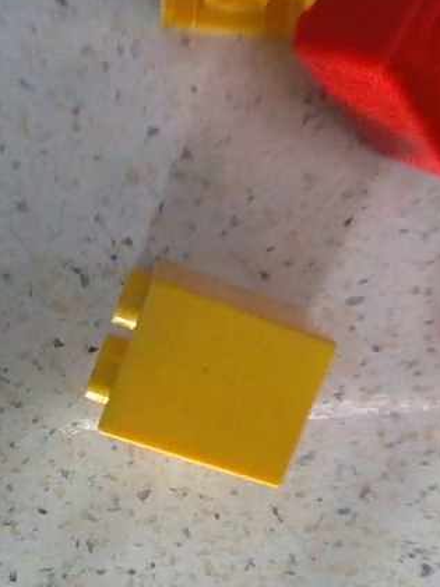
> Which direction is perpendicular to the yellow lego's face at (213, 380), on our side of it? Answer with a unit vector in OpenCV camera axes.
[0.12, 0.16, -0.98]
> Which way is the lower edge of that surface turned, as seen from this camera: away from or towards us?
Away from us.
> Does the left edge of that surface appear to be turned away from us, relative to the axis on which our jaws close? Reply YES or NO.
NO
